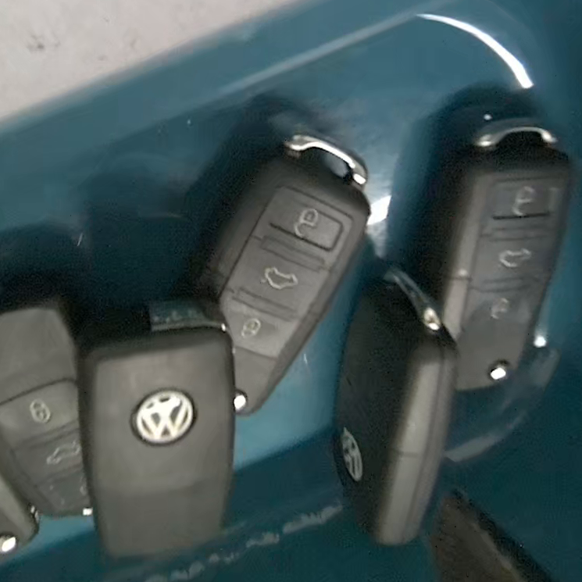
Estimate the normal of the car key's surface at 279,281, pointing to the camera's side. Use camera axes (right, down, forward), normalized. (0.33, 0.47, -0.82)
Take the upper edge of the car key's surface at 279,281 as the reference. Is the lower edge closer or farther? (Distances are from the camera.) farther
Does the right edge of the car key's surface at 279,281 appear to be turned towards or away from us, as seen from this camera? away
